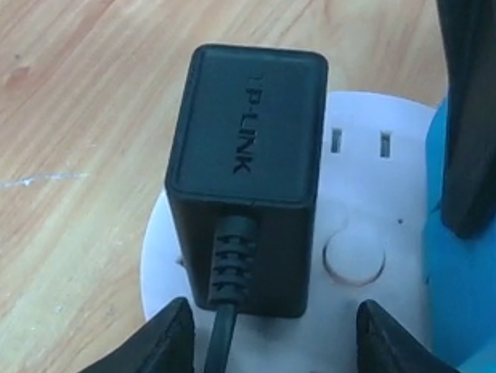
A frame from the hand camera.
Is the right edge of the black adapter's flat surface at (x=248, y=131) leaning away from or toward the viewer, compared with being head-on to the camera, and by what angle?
Toward by 5 degrees.

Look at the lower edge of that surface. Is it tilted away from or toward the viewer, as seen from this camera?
Toward.

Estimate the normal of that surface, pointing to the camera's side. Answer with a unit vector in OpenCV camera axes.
(-0.07, -0.46, -0.89)

